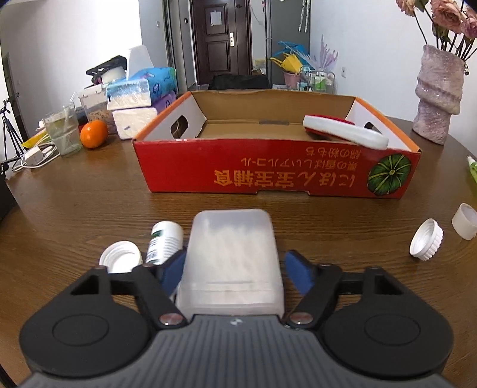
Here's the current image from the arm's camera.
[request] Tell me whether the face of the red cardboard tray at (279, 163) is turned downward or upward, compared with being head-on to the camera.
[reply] down
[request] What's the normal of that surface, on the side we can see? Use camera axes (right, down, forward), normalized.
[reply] x=-0.09, y=0.67, z=-0.74
